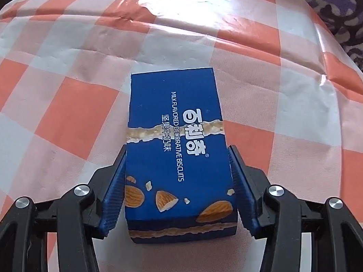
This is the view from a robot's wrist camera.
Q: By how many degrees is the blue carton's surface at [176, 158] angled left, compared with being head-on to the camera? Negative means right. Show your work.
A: Normal (right, down, forward): [-0.02, -0.40, -0.92]
Result: 2
